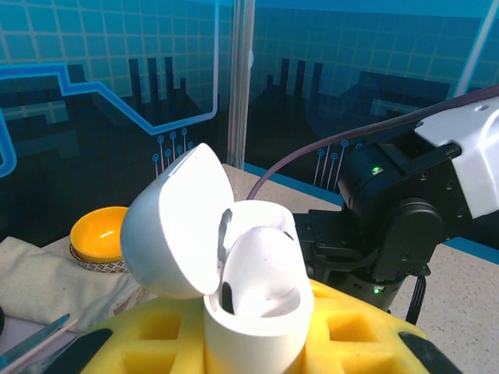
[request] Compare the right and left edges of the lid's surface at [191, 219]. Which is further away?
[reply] the right edge
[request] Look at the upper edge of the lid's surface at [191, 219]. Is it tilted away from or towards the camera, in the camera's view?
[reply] away from the camera
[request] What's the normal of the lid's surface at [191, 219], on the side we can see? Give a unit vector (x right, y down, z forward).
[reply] x=0.91, y=-0.39, z=-0.15
